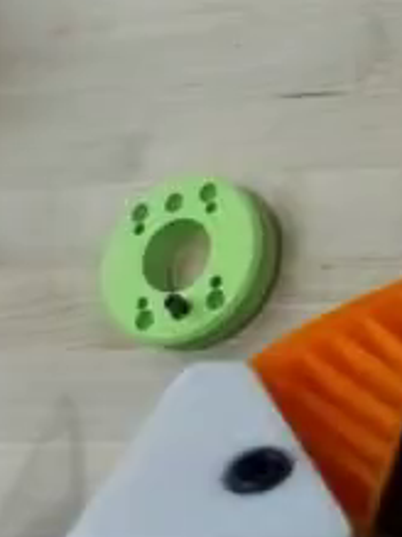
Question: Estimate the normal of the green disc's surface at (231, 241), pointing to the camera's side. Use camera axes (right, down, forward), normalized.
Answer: (-0.57, -0.27, -0.78)

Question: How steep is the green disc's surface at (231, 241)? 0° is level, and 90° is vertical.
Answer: 0 deg.

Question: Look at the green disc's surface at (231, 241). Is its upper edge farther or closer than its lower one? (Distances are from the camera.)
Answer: Farther.

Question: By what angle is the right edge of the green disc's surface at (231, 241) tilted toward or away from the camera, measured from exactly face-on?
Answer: Toward by 35 deg.

